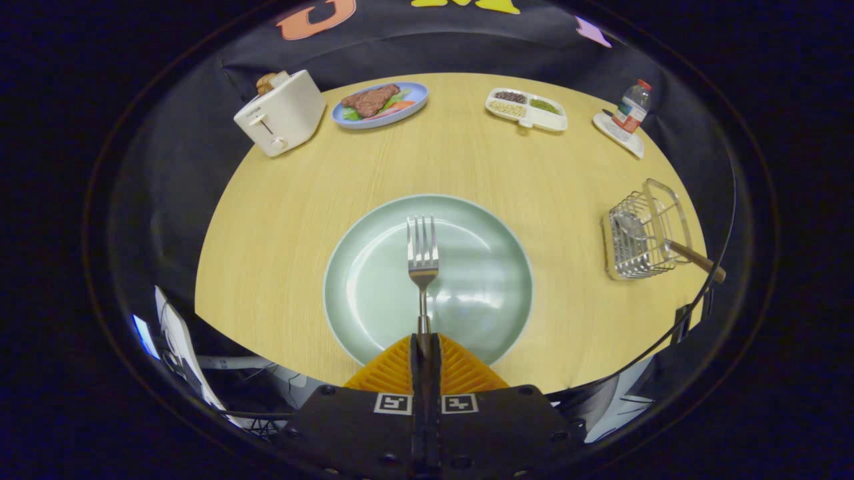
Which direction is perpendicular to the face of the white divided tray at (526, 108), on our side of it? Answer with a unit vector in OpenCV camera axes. x=-0.12, y=-0.36, z=-0.92
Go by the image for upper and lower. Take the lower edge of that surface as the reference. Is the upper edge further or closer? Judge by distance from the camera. further
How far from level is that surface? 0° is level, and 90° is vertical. 1 deg
